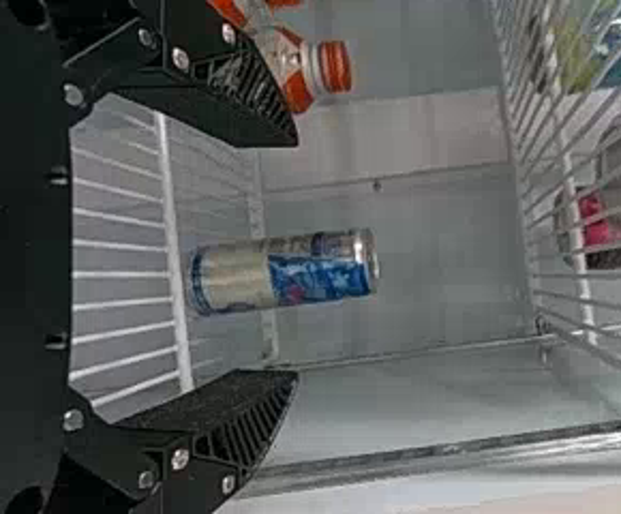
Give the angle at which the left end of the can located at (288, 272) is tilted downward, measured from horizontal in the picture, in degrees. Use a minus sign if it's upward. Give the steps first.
Ends: left (185, 286); right (378, 261)
Result: 7

